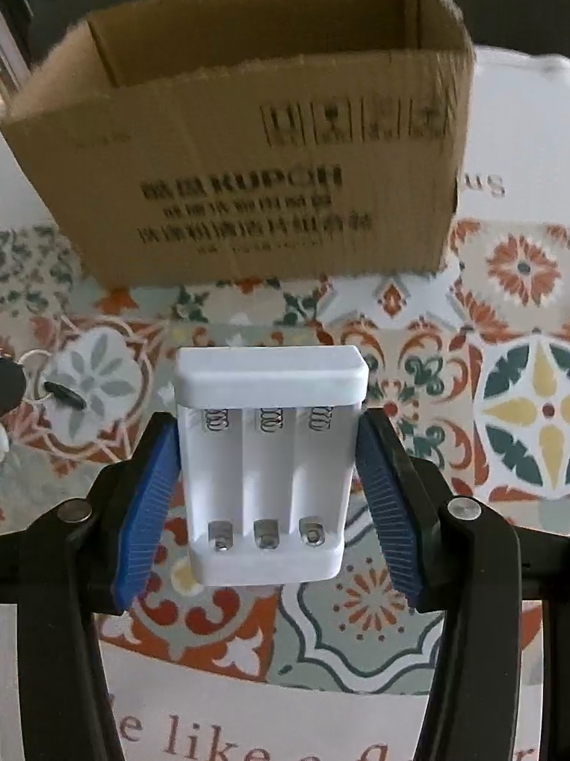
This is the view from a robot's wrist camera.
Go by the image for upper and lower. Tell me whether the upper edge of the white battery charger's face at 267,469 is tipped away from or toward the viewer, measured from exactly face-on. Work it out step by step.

Normal (right, down, forward): (0.08, 0.28, -0.96)
Result: Toward.

